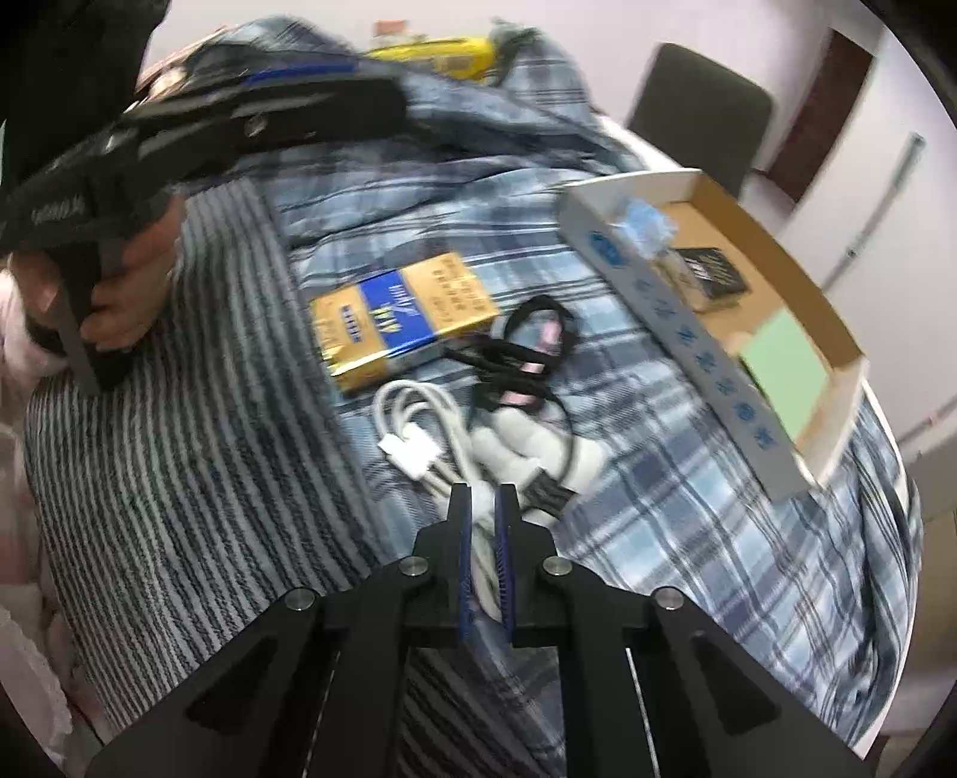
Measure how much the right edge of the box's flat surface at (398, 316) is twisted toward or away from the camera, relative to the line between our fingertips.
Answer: away from the camera by 5 deg
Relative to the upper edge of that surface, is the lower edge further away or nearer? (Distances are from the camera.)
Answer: nearer
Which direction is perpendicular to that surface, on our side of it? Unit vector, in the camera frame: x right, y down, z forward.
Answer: (0.09, -0.48, -0.87)
